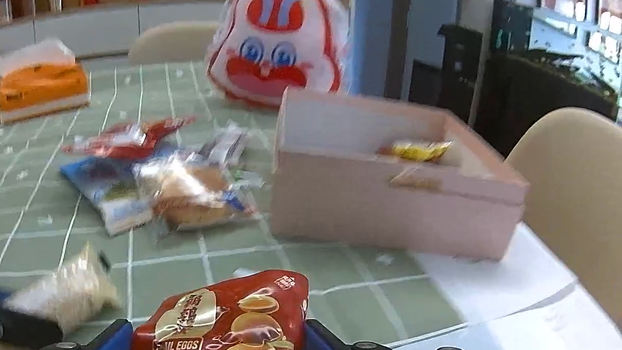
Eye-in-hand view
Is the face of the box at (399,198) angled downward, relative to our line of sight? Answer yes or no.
Yes

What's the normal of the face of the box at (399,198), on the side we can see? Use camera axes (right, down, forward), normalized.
[0.03, 0.36, -0.93]

